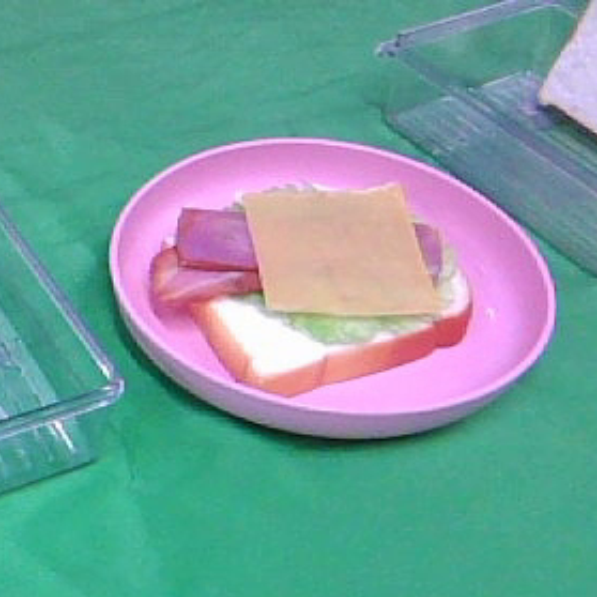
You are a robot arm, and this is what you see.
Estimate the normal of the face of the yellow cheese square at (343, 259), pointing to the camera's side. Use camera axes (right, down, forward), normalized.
[0.21, -0.67, -0.71]
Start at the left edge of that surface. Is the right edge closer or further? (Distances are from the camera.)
Further.
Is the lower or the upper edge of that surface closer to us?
The lower edge.
